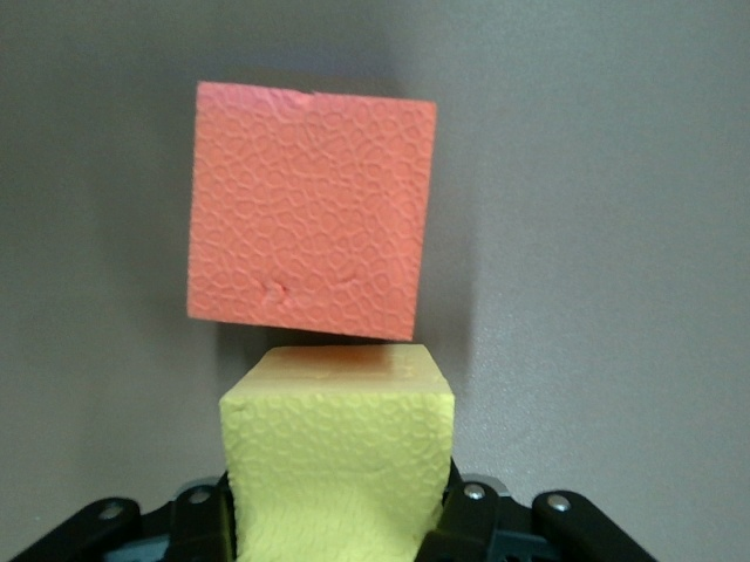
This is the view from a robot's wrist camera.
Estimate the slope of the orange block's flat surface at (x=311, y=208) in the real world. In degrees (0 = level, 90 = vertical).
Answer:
2°
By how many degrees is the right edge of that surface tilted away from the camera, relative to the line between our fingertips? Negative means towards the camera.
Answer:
-3
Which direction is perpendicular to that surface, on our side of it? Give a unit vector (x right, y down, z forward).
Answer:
[-0.06, 0.06, -1.00]
